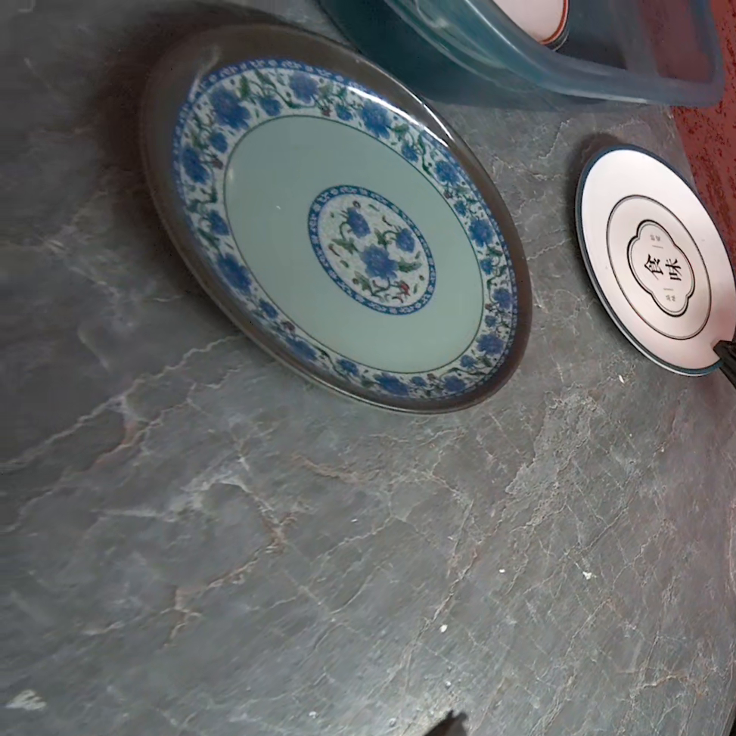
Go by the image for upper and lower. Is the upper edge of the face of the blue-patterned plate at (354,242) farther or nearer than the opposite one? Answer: Farther.
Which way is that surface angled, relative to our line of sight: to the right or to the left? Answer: Right.
